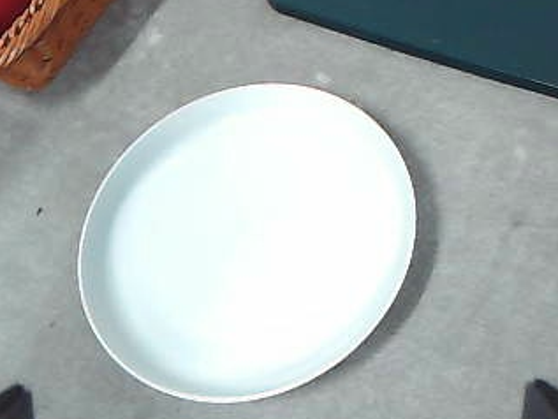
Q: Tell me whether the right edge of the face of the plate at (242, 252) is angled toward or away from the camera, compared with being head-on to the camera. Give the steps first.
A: Normal (right, down, forward): [-0.27, -0.46, -0.85]
Result: Toward.
